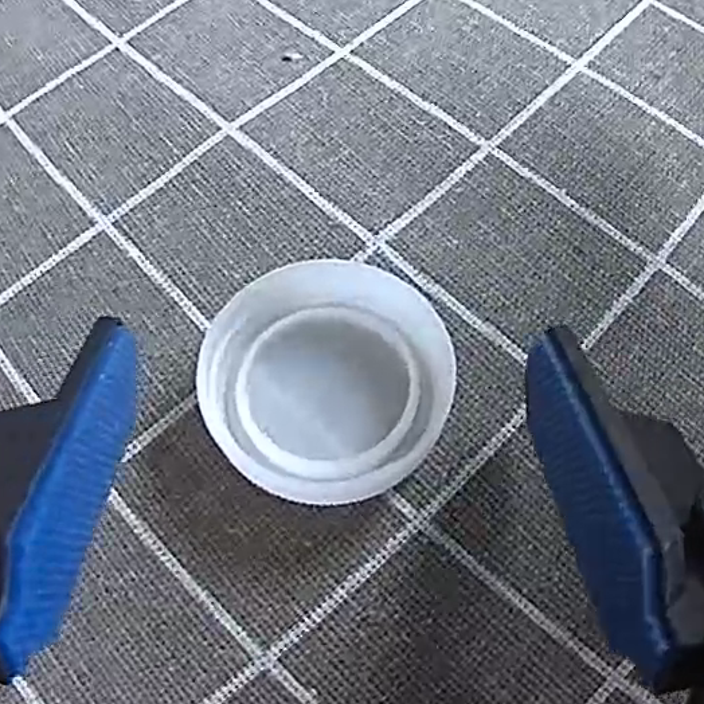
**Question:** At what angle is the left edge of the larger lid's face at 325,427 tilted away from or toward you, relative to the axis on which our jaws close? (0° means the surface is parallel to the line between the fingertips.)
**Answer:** 7 degrees away

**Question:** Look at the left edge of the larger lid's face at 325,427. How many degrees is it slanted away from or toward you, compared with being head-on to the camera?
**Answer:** 6 degrees away

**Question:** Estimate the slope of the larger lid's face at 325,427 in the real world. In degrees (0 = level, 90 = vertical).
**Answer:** 28 degrees

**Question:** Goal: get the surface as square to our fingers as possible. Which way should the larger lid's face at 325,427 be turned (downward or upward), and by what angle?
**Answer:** turn it 28 degrees down

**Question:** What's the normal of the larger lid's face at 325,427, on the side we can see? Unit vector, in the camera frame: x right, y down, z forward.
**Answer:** (-0.08, 0.05, -1.00)

